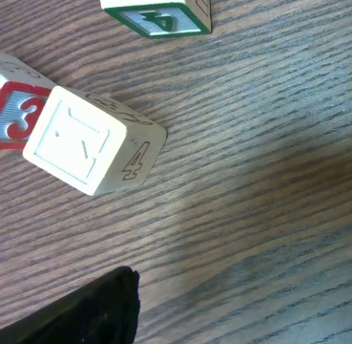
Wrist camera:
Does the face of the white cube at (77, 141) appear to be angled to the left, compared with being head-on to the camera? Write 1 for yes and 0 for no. 1
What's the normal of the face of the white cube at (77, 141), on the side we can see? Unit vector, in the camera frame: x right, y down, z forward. x=-0.42, y=0.08, z=-0.90
